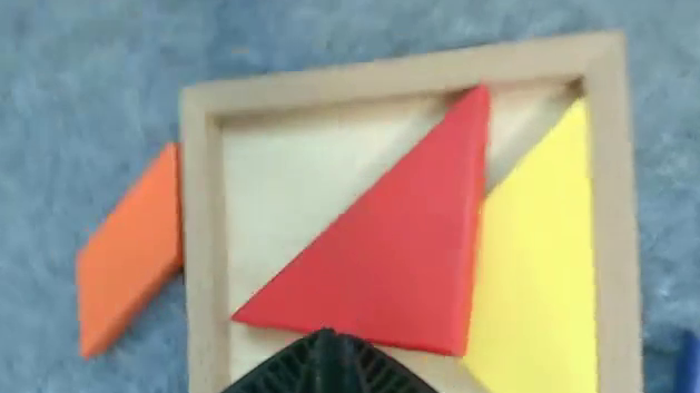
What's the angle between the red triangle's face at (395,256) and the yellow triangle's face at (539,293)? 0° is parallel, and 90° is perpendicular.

6 degrees

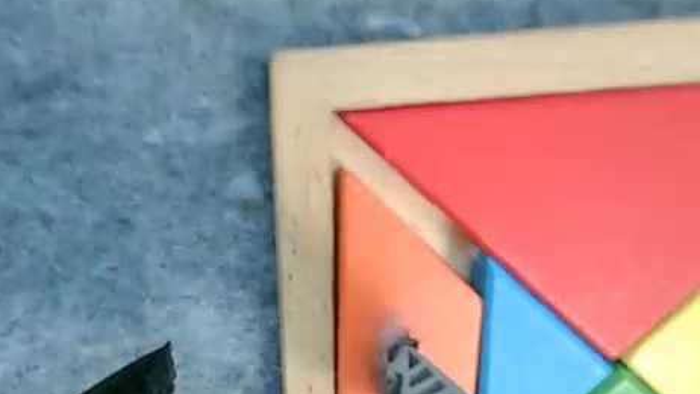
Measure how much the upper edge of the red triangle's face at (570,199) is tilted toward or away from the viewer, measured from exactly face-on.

toward the viewer by 18 degrees

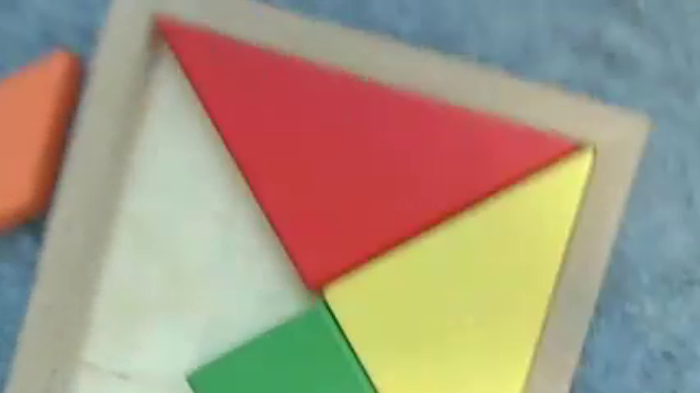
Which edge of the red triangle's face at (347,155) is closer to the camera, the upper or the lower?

the lower edge

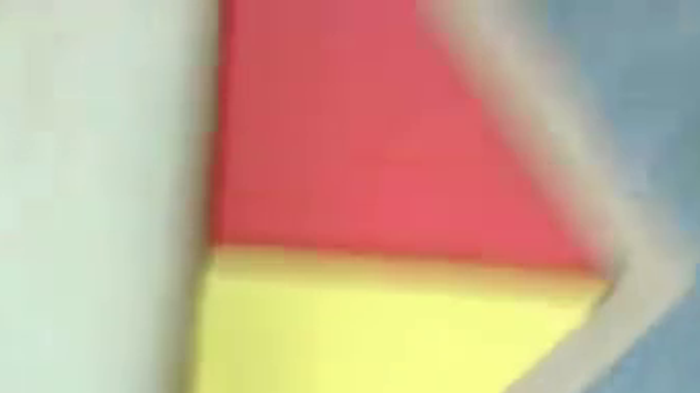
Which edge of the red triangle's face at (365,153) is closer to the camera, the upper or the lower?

the lower edge

